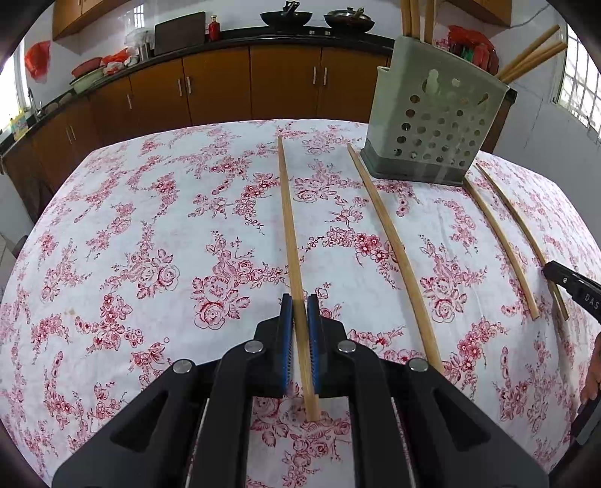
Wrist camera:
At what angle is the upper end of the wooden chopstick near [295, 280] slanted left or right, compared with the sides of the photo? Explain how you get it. Ends: upper [279, 136]; lower [313, 421]
Result: 7 degrees left
